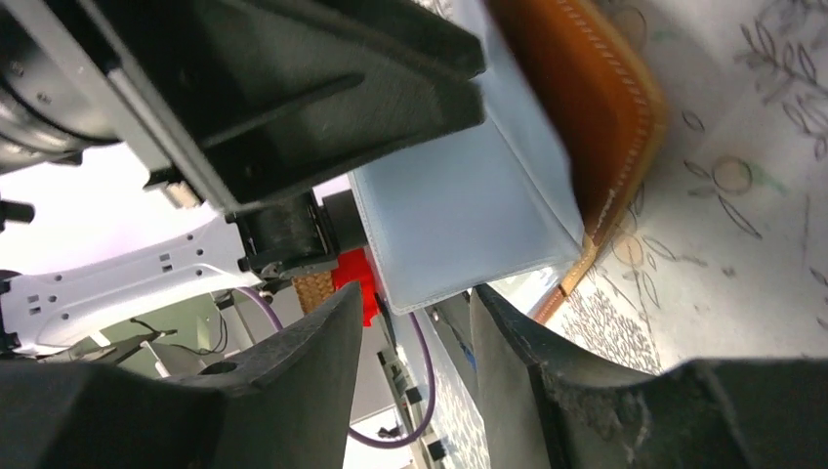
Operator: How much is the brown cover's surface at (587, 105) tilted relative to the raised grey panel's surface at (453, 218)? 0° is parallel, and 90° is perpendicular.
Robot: 75°
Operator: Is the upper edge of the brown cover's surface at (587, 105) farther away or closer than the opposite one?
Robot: Closer
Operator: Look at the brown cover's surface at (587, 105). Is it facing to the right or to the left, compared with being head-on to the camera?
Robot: To the left
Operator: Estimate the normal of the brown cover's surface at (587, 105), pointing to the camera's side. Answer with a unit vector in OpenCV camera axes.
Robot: (-0.93, 0.33, -0.19)
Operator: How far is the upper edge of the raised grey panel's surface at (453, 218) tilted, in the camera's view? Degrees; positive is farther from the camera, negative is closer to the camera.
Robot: 9
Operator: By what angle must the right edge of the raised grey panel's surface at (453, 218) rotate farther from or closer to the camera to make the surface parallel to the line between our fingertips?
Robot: Turn it 6° farther from the camera
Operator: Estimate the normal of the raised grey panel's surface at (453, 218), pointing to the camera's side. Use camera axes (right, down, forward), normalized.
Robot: (-0.13, -0.12, -0.98)
